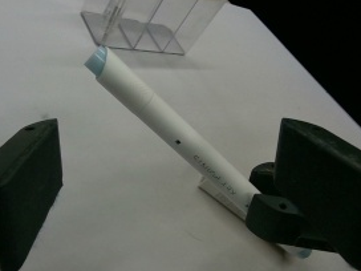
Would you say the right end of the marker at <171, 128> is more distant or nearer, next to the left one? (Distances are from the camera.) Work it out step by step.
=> Ends: right <258, 205>; left <90, 56>
Axis, left to right (right, down, forward): x=0.69, y=0.61, z=0.39
Result: More distant
